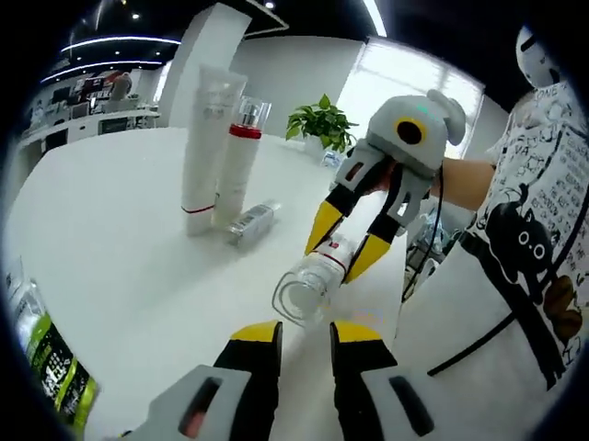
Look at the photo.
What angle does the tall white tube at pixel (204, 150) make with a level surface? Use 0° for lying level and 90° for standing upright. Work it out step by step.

Ends: upper (226, 68); lower (196, 235)
Axis, lower to upper (right, down, forward): x=0.28, y=-0.85, z=-0.44
Up: x=0.32, y=-0.83, z=-0.45
Result: 88 degrees

